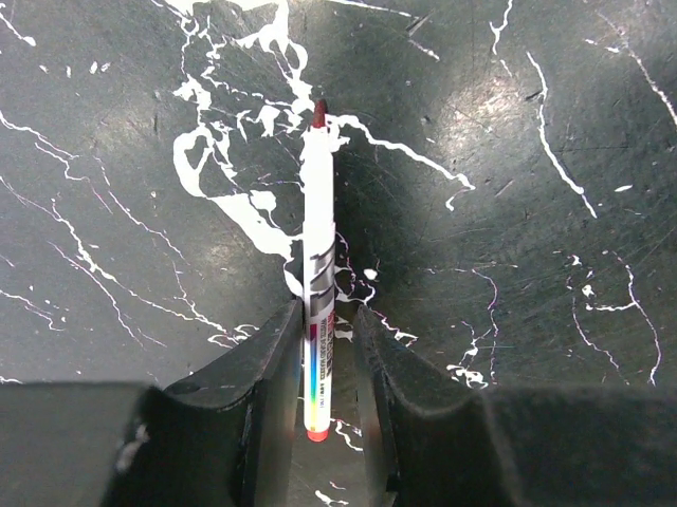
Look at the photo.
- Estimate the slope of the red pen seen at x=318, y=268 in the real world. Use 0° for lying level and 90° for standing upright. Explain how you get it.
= Ends: upper x=319, y=100; lower x=318, y=440
Axis, lower to upper (right, down, forward): [0.02, -0.94, -0.35]
Up: [-0.07, 0.50, -0.86]
Result: 9°
